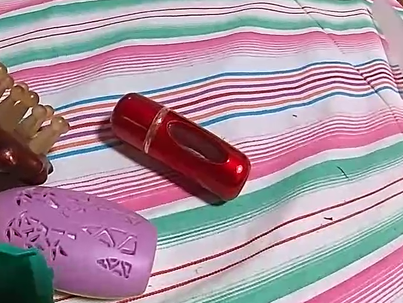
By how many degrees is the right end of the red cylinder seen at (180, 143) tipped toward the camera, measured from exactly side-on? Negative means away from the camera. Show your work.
Ends: right (243, 184); left (114, 106)
Axis, left to right (right, down, forward): [0.87, 0.50, -0.04]
Result: 6
